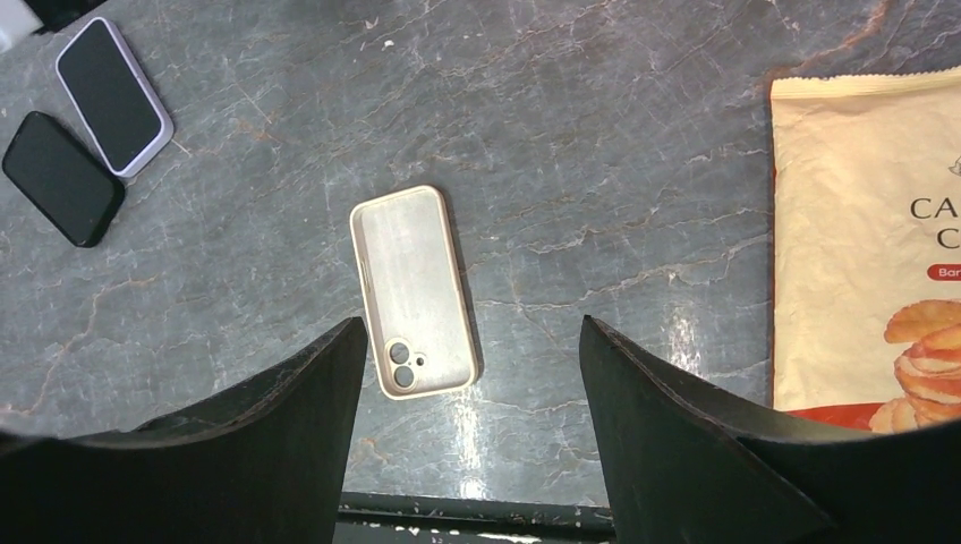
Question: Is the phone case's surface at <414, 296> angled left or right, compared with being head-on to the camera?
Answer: left

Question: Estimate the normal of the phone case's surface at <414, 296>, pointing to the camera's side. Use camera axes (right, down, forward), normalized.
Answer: [-0.28, -0.03, -0.96]

